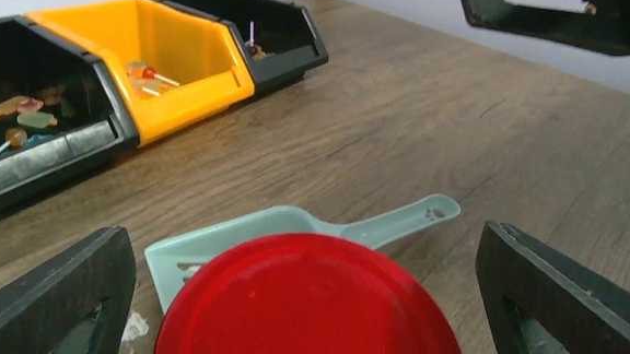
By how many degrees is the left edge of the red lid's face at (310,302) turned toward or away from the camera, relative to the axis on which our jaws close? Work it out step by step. Normal (right, down, forward): x=0.11, y=-0.67, z=-0.74
Line between the fingertips: x=1.00, y=-0.01, z=0.02
Result: Toward by 6°
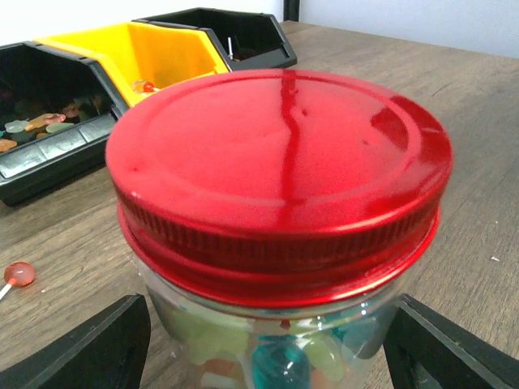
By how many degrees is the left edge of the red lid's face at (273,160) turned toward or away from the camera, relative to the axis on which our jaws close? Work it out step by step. Normal (right, down, forward): x=-0.01, y=-0.77, z=-0.64
Line between the fingertips: x=1.00, y=-0.01, z=-0.02
Result: 0°
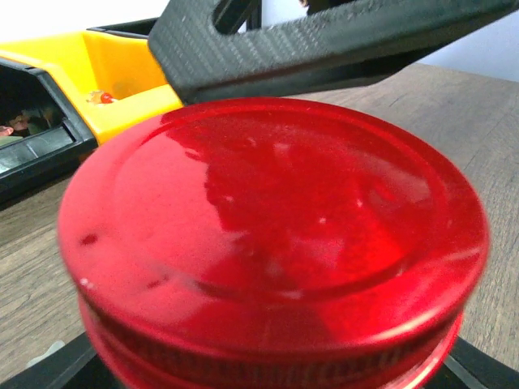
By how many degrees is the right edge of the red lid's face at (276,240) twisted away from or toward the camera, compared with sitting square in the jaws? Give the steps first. Normal (right, down, forward): x=0.05, y=-0.71, z=-0.71
Line between the fingertips: x=1.00, y=-0.01, z=-0.02
Result: Away by 4°
